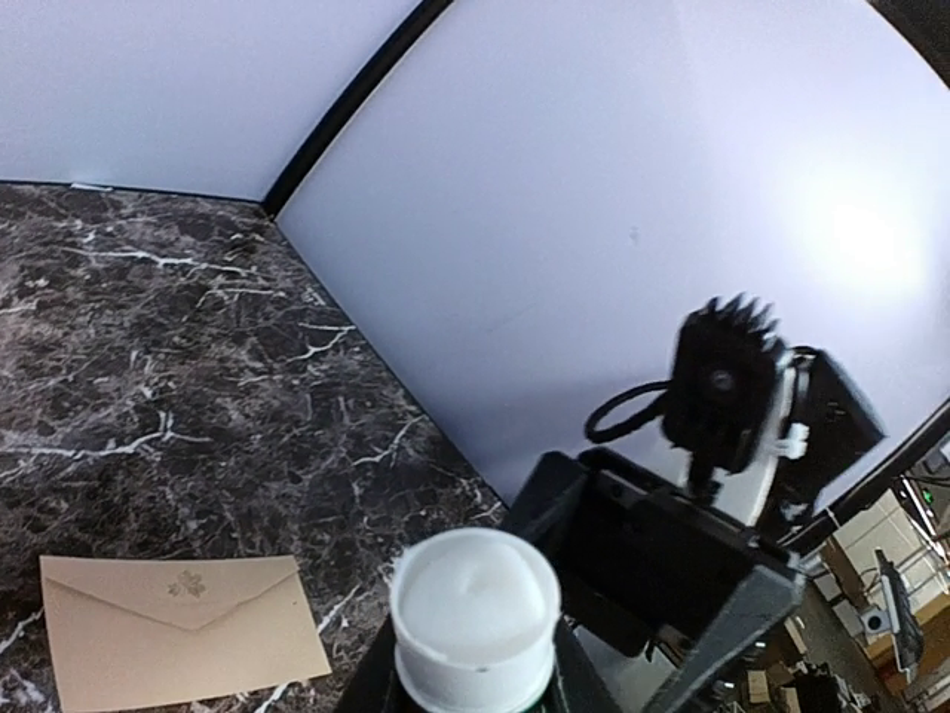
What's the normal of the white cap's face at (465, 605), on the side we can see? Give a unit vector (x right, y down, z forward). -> x=0.01, y=-0.67, z=-0.74
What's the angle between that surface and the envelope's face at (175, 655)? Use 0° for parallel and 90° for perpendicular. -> 45°
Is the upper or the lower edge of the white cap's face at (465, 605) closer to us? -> lower
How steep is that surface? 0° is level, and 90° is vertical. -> 45°
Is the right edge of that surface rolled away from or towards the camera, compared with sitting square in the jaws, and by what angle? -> 1° away
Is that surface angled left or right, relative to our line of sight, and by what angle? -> 0°
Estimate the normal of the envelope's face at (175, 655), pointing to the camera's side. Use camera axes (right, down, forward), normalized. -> x=0.68, y=-0.62, z=-0.39
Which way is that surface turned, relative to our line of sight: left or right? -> right
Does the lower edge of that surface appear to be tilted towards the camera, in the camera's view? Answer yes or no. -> yes
